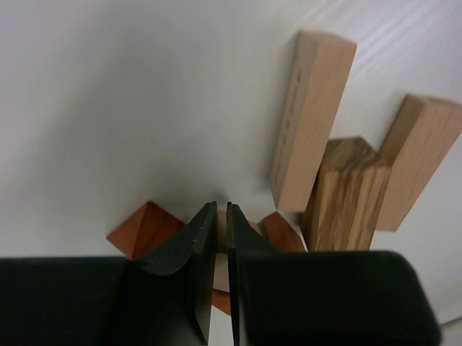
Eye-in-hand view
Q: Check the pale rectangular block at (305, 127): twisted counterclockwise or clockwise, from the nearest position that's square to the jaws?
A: clockwise
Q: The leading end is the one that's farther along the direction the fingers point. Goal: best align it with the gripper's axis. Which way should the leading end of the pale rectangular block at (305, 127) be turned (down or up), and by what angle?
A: turn it down by 71°
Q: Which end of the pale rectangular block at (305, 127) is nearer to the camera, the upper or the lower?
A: the upper end
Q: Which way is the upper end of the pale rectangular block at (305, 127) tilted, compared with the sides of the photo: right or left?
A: right
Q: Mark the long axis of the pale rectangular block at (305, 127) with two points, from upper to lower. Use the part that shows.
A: (330, 34) and (282, 210)
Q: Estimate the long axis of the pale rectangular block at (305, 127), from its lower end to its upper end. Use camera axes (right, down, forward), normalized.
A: [0.12, -0.85, -0.50]
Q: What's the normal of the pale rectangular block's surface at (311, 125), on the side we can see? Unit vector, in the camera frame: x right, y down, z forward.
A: [-0.02, 0.51, -0.86]
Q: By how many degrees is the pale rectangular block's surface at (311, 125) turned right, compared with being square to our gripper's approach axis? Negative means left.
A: -1
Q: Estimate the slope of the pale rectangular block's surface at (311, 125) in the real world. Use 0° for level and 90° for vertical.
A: 5°
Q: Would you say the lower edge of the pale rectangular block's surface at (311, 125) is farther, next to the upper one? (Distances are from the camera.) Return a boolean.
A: true
